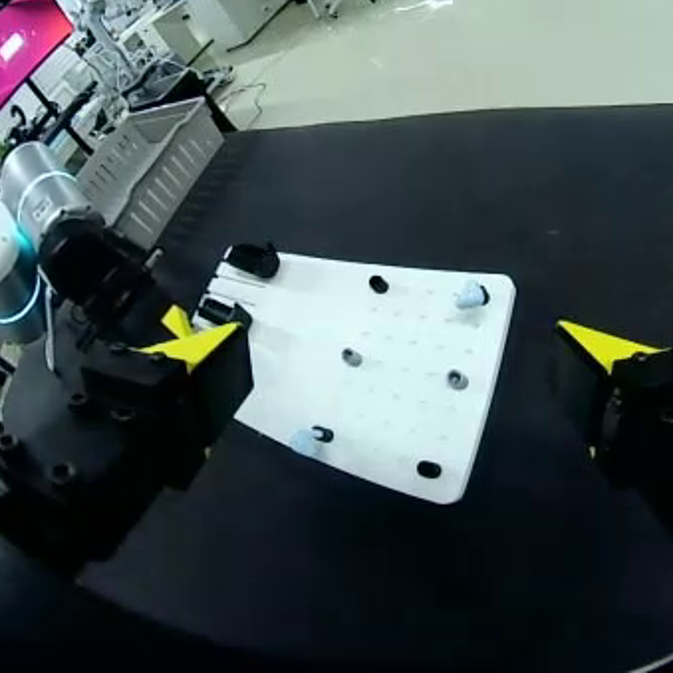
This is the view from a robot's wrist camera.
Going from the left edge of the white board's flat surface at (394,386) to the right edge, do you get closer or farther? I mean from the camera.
Closer.
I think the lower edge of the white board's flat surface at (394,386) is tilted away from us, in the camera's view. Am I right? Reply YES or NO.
NO
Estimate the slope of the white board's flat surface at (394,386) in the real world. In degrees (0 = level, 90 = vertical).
1 degree.
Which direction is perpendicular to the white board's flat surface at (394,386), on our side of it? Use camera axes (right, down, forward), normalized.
(-0.50, -0.36, -0.79)
